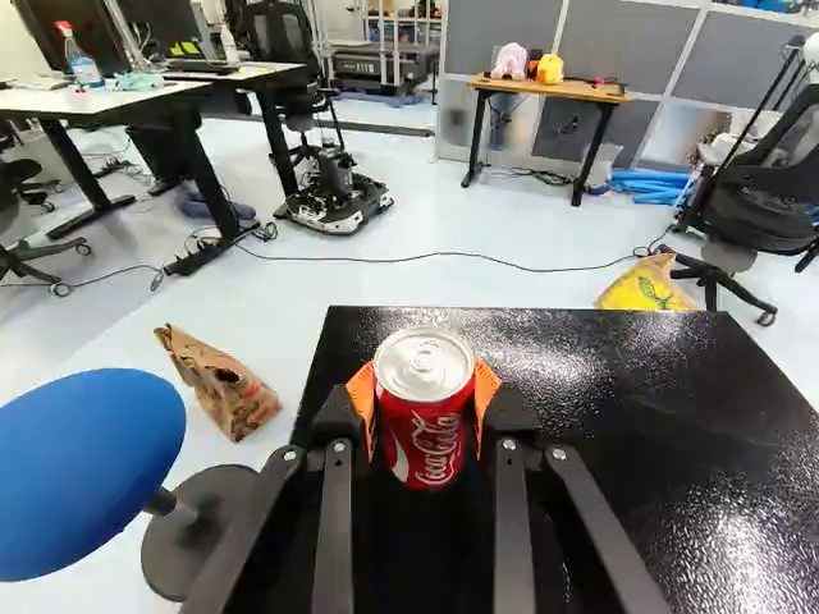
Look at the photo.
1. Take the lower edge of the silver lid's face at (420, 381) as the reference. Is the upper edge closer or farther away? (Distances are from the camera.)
Farther away
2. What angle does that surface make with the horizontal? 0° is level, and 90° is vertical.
1 degree
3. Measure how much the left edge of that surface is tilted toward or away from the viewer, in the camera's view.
Toward by 1 degree
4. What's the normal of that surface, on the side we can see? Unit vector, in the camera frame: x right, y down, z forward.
(-0.01, -0.72, -0.69)
